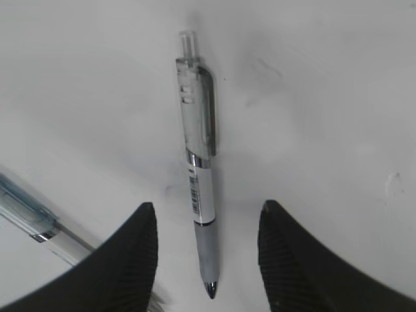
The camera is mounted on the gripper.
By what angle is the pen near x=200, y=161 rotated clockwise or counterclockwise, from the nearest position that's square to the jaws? 4° counterclockwise
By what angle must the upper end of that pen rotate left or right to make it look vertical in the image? turn it 4° right
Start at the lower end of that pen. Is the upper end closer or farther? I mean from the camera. closer
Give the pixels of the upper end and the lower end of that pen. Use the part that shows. x=191, y=31 and x=210, y=298
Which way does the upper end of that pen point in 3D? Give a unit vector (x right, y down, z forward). x=-0.06, y=-0.92, z=-0.39
